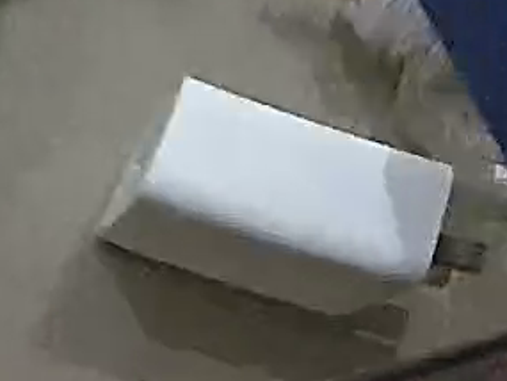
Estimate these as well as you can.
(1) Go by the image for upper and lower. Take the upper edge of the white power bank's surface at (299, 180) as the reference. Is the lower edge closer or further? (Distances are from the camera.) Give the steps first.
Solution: Normal (right, down, forward): [0.32, -0.25, -0.92]
Result: Closer.
